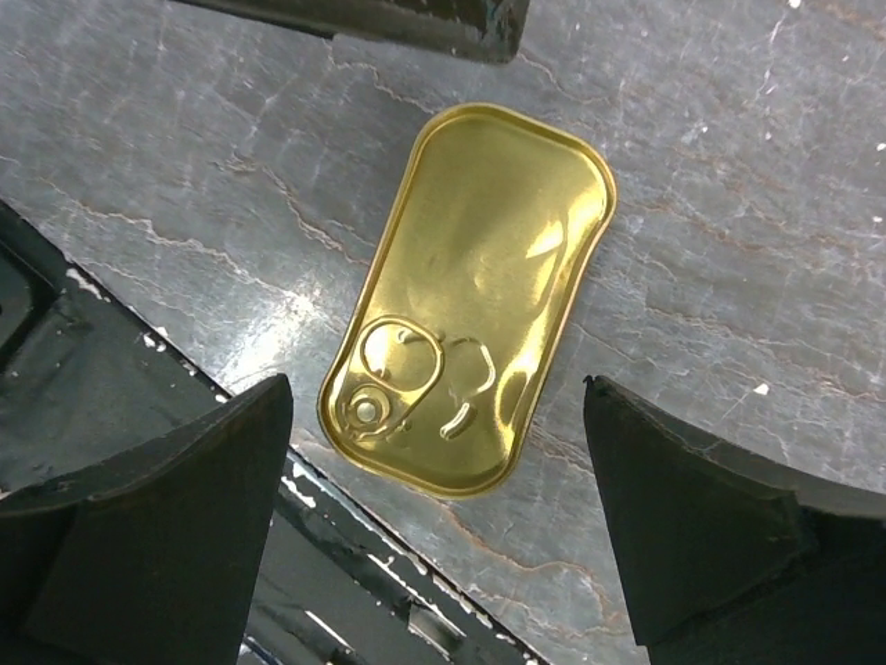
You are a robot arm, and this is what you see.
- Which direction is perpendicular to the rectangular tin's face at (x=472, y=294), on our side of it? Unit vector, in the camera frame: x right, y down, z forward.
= (-0.01, 0.00, -1.00)
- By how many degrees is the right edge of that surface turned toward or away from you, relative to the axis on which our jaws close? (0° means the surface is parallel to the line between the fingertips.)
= toward me by 1 deg
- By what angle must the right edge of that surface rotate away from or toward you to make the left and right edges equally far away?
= turn it toward me by 3 deg
